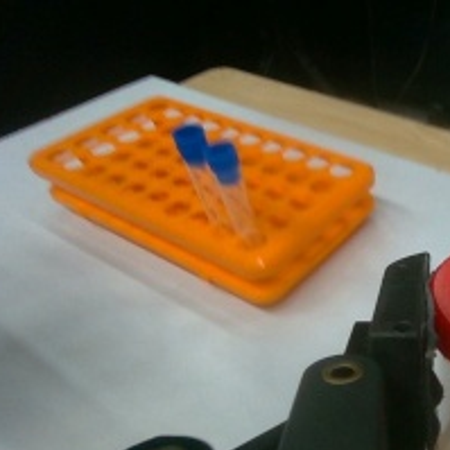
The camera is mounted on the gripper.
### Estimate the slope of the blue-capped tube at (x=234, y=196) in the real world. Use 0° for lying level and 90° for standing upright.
86 degrees

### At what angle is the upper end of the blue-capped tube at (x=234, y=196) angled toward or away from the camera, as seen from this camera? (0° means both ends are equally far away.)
toward the camera by 37 degrees

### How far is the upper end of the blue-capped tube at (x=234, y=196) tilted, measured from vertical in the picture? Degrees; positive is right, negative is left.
-18

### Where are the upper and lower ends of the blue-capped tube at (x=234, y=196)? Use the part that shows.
(x=218, y=144) and (x=250, y=245)

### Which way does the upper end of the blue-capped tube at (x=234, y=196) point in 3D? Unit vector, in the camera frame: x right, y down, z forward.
x=-0.23, y=-0.73, z=-0.64

